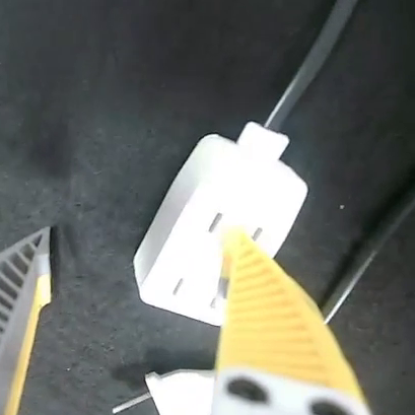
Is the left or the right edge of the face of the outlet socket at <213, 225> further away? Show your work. Normal (right, down, forward): x=0.34, y=0.38, z=-0.86
Result: Right
